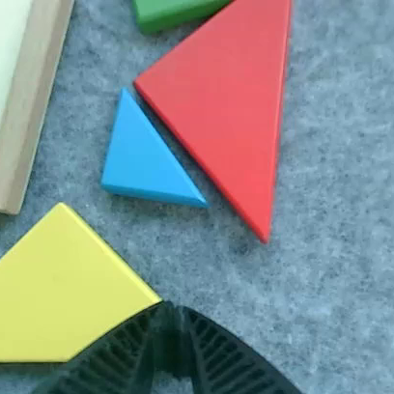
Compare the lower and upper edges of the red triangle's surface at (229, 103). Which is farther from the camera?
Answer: Upper
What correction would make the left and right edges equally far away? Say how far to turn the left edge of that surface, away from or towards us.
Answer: Turn it towards us by 3 deg
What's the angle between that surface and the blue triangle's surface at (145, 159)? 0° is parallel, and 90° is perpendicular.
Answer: 4 deg
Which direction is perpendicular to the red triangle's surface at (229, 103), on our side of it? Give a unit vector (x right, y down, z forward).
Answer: (-0.11, -0.22, -0.97)
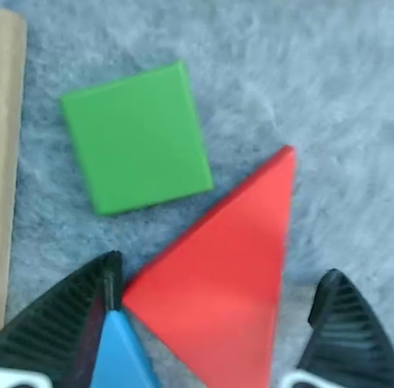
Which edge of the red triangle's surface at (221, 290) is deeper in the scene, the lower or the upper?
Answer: Lower
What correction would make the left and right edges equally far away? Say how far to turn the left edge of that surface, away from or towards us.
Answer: Turn it away from us by 8 deg
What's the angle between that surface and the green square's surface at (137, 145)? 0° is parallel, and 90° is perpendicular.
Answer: 1 deg
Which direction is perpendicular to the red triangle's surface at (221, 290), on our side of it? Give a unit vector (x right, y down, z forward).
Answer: (0.07, 0.27, -0.96)
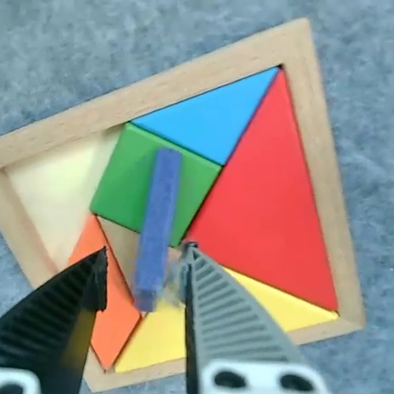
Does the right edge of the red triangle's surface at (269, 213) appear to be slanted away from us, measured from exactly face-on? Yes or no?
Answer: Yes
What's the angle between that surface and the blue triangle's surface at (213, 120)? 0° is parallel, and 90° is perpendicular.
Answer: 2 deg
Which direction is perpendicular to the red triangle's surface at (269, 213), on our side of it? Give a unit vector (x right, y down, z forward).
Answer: (0.16, 0.35, -0.92)
